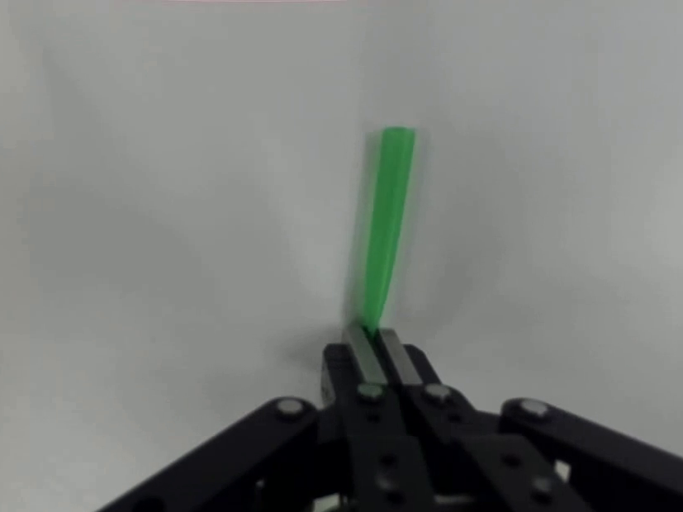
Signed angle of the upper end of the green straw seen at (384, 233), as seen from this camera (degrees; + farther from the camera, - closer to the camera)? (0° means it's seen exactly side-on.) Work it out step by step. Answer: Ends: upper (401, 127); lower (369, 333)
Axis, lower to upper (right, down, forward): x=0.11, y=-0.93, z=-0.35
Result: -18
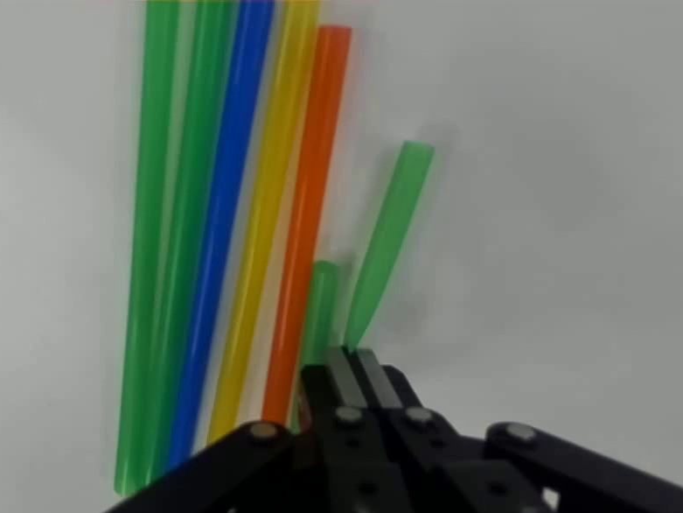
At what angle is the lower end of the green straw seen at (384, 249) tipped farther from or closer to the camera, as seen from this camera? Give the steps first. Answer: Ends: lower (349, 348); upper (420, 143)
Axis, upper to lower (right, down, forward): x=-0.27, y=0.90, z=0.35
Result: 19 degrees farther
